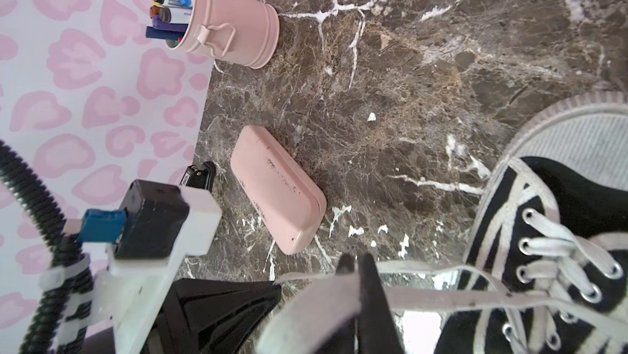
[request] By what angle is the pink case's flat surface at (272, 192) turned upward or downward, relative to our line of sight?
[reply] downward by 6 degrees
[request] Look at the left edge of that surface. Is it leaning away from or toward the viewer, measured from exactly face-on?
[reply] away from the viewer
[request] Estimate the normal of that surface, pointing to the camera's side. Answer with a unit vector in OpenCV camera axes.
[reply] x=-0.70, y=0.04, z=-0.71
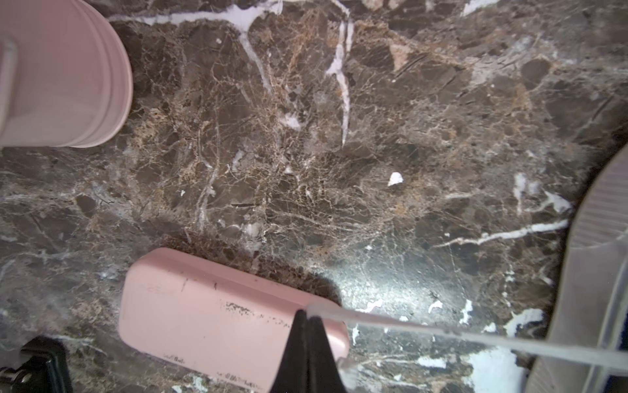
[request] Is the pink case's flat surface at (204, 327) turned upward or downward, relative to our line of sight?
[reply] downward
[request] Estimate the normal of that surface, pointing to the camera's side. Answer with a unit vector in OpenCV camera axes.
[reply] x=-0.01, y=0.18, z=-0.98
